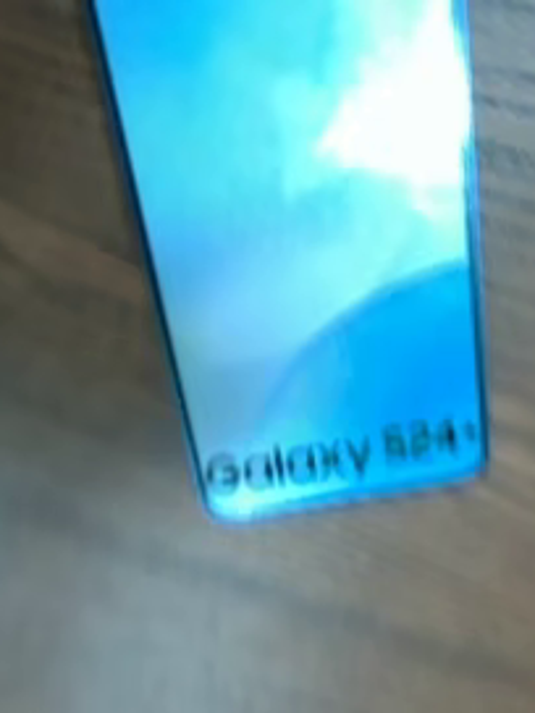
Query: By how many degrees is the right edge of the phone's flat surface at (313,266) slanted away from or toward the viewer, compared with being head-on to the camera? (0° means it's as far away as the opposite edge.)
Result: away from the viewer by 5 deg
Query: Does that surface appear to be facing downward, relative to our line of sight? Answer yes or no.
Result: yes
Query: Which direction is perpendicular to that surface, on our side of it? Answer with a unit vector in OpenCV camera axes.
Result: [0.03, 0.31, -0.95]
